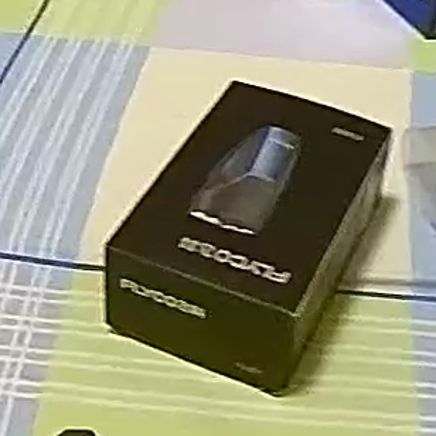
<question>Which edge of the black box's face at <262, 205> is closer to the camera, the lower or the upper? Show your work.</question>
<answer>Normal (right, down, forward): [0.05, -0.73, -0.68]
Result: The lower edge.</answer>
